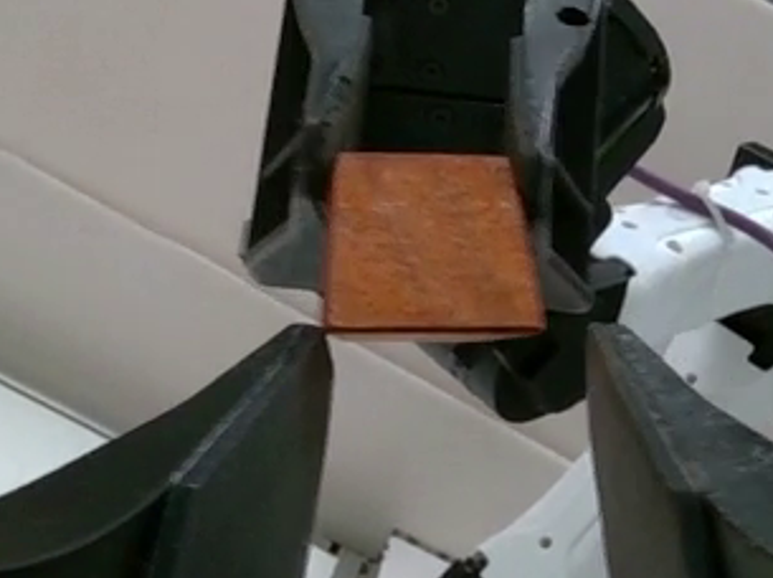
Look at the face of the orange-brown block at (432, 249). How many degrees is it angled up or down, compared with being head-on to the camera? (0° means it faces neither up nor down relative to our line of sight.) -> Up by 46°.
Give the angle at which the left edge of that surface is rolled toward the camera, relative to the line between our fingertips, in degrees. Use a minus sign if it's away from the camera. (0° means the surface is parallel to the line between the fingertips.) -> 4
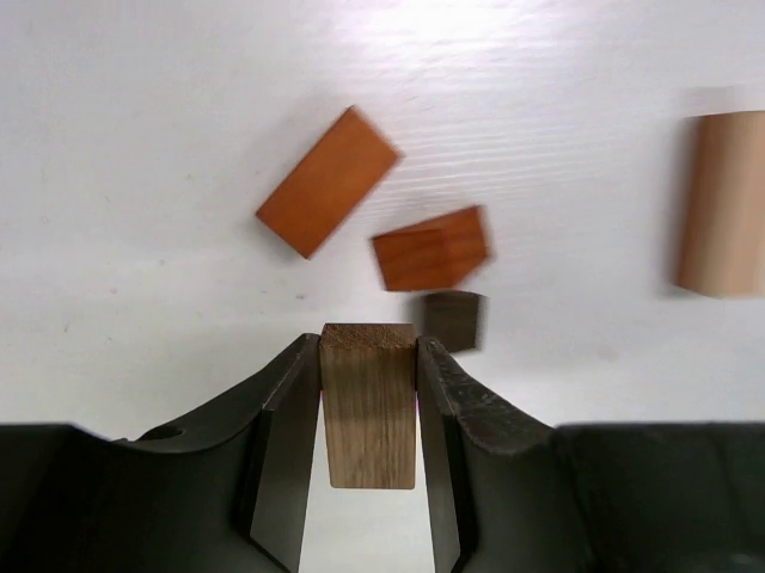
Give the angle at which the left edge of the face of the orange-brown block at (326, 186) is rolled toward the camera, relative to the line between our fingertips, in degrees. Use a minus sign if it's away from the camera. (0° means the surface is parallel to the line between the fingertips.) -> 8
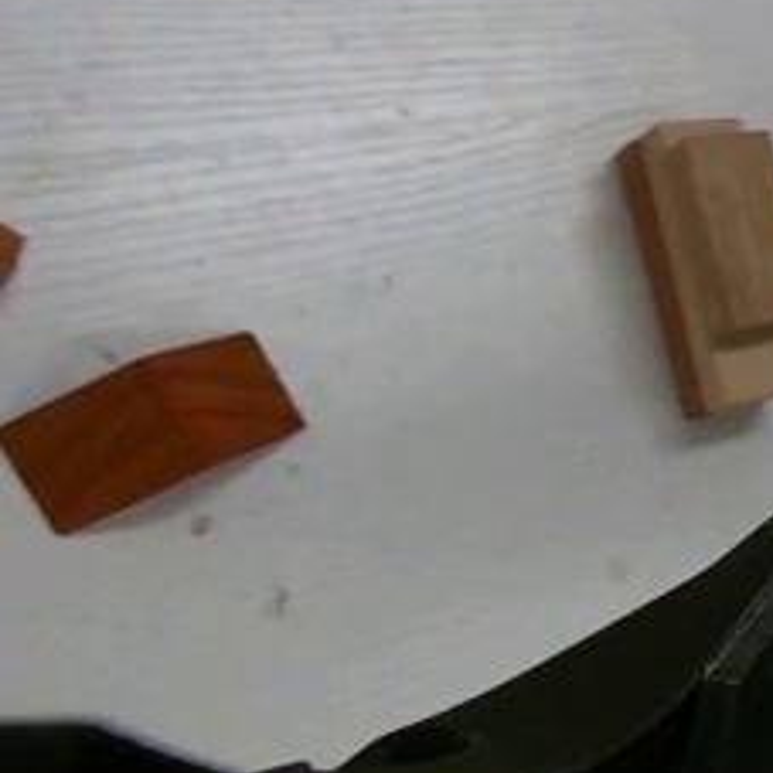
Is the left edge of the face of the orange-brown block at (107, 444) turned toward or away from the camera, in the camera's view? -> Away from the camera.
